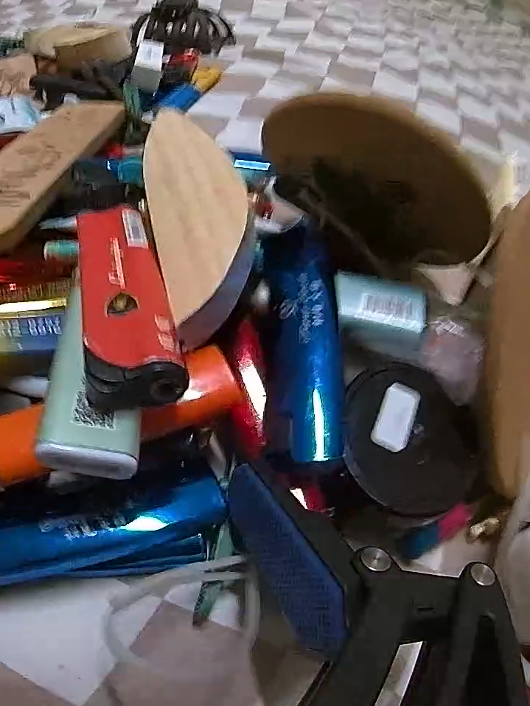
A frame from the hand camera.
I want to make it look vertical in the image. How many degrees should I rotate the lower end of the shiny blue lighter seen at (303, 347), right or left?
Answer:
turn it left by 2 degrees
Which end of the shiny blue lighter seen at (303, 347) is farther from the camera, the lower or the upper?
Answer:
upper
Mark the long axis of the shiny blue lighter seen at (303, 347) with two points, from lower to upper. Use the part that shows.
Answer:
(300, 472) and (293, 222)
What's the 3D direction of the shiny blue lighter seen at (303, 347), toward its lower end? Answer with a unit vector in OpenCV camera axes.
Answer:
x=-0.02, y=0.85, z=-0.53
